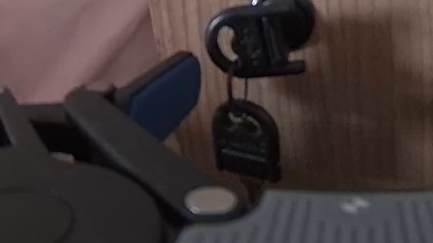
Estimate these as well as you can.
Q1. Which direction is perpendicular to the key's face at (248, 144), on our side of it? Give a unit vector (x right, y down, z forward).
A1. [-0.34, 0.43, -0.83]

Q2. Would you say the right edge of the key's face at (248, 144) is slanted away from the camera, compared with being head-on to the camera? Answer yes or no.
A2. no

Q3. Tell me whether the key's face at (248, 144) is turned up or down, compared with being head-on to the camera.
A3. down

